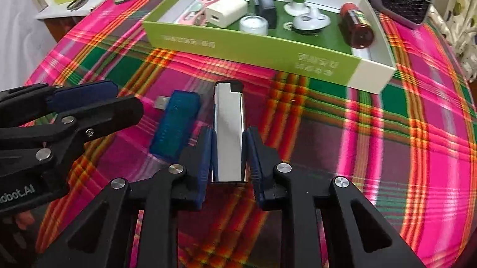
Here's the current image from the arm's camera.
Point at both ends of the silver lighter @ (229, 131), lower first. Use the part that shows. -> (230, 182) and (228, 80)
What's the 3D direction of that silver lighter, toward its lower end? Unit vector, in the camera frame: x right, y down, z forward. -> (0.04, 0.91, -0.40)
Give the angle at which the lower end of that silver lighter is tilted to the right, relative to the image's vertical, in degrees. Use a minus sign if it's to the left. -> 1
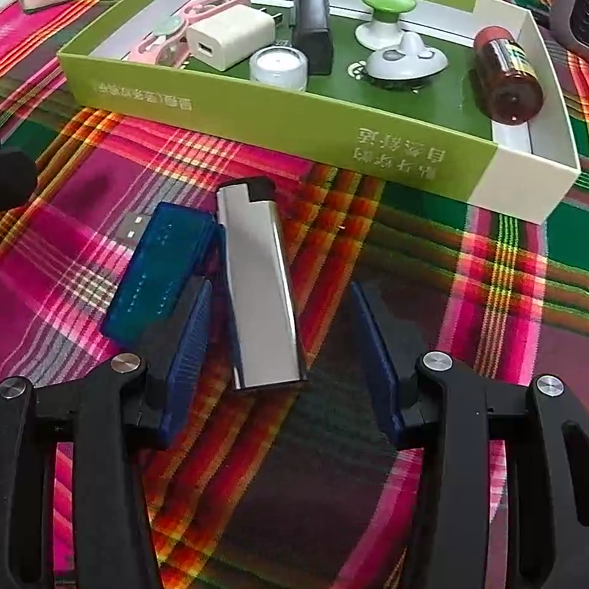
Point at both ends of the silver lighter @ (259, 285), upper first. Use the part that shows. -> (246, 178) and (273, 391)
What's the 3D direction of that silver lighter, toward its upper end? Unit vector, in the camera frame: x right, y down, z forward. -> (-0.16, -0.92, 0.36)
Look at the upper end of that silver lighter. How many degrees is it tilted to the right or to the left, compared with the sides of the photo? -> Left by 7°
